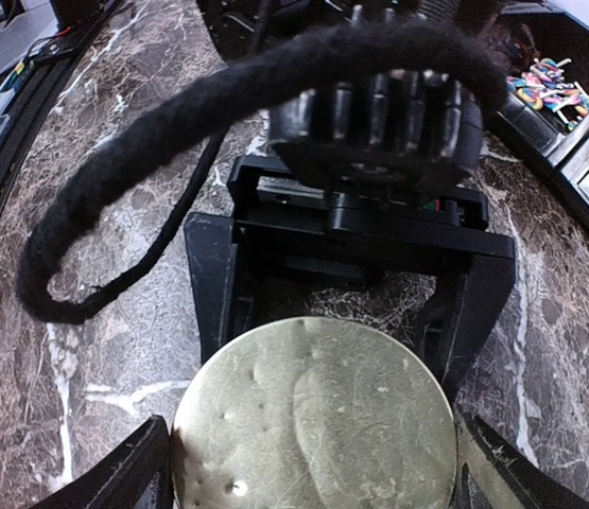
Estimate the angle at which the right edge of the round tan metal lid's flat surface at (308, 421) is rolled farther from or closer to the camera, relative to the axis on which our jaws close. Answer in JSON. {"direction": "farther", "degrees": 1}
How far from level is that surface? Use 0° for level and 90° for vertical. 3 deg
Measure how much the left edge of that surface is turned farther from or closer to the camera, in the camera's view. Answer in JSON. {"direction": "none", "degrees": 0}
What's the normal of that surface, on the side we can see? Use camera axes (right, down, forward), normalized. (-0.04, -0.44, -0.90)
